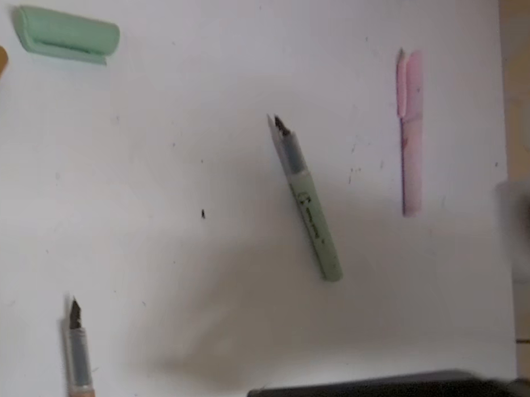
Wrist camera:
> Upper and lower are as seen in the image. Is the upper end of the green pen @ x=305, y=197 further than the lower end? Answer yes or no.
No
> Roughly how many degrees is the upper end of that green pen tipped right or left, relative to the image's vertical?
Left by 20 degrees
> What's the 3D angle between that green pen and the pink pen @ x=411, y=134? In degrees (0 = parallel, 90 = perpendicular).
31 degrees
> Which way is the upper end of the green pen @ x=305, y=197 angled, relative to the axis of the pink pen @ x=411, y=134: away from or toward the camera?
Toward
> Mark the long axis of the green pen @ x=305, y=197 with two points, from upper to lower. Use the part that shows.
x=274, y=112 and x=336, y=281
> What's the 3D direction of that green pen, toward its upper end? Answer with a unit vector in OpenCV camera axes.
[-0.39, -0.90, -0.19]
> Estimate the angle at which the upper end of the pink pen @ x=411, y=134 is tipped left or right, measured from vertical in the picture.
Left by 1 degree
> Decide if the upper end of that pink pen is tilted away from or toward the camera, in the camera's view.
Away
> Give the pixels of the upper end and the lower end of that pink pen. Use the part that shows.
x=409, y=47 and x=413, y=214
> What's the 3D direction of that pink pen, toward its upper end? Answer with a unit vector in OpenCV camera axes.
[-0.11, -0.96, 0.26]
